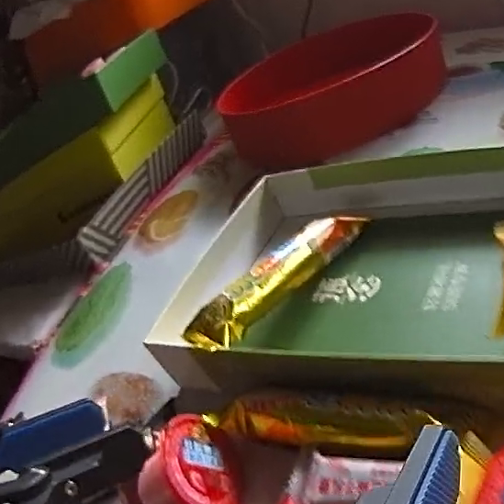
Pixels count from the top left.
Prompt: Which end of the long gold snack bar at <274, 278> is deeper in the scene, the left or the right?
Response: Right.

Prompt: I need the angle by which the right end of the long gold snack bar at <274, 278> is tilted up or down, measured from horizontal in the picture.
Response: Up by 39°.

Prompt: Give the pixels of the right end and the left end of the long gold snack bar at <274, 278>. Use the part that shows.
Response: <361, 212> and <192, 349>

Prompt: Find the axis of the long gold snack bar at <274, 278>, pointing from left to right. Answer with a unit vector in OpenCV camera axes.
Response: [0.71, -0.49, 0.51]

